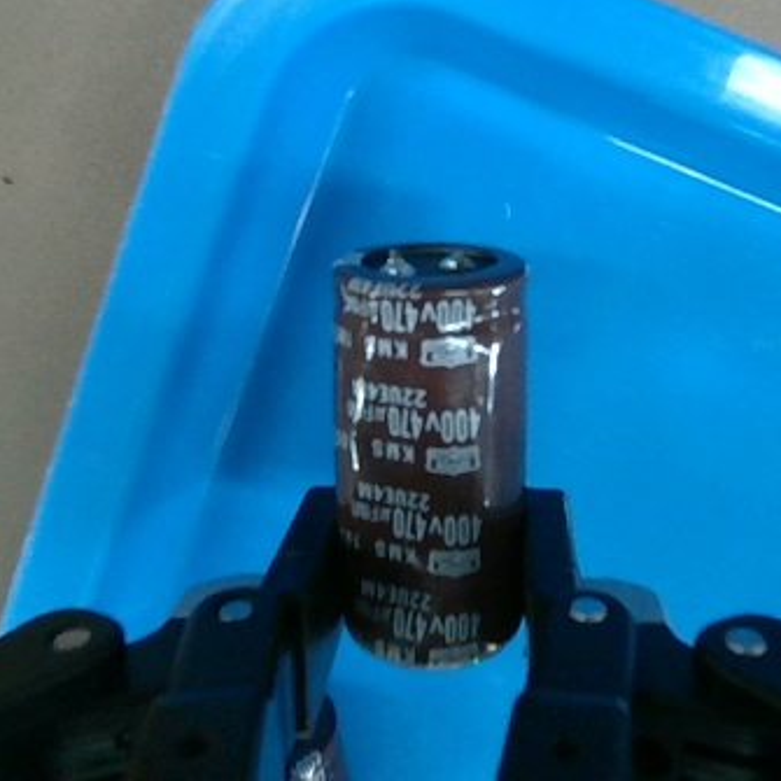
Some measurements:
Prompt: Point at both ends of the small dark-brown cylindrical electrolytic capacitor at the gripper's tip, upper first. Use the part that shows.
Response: 424,245 and 435,666

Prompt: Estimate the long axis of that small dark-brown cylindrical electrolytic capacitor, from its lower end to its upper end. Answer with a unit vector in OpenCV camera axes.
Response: [-0.04, -0.95, -0.31]

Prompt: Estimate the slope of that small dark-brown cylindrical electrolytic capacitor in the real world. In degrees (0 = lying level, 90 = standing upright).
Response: 5 degrees.

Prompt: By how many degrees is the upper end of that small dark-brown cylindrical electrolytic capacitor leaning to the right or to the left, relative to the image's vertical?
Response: 1 degree to the left.

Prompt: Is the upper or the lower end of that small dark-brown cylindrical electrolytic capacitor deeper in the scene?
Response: The lower end.

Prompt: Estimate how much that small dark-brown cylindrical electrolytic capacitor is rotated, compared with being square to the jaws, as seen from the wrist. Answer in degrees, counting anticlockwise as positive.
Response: 0

